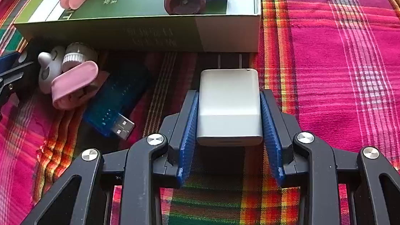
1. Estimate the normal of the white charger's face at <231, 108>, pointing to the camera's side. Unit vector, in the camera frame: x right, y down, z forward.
(-0.13, -0.34, -0.93)
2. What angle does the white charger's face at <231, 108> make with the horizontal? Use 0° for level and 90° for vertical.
3 degrees
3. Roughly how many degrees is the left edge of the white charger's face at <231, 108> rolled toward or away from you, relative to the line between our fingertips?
2 degrees away from me
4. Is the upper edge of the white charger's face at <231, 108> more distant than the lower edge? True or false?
true
